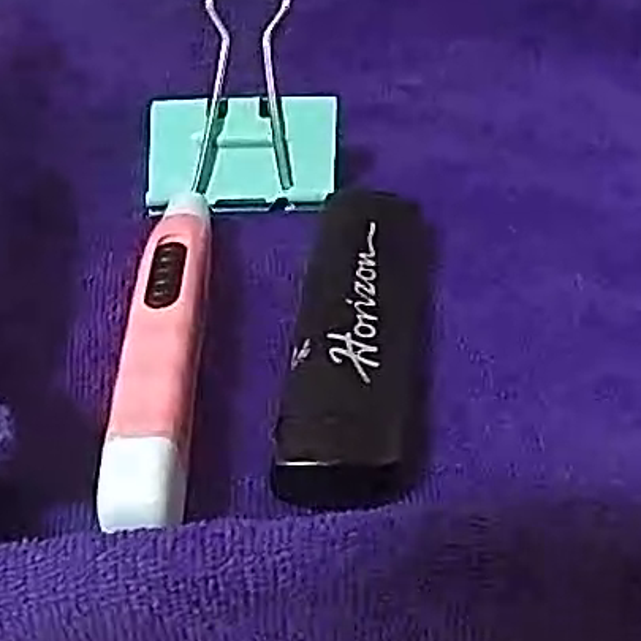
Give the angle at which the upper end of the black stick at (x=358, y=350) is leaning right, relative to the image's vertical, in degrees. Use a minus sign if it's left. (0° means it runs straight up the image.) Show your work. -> Ends: upper (x=376, y=192); lower (x=342, y=509)
Result: 6
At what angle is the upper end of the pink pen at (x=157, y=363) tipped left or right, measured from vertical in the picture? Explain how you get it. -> Ends: upper (x=186, y=193); lower (x=135, y=534)
Result: Right by 8°
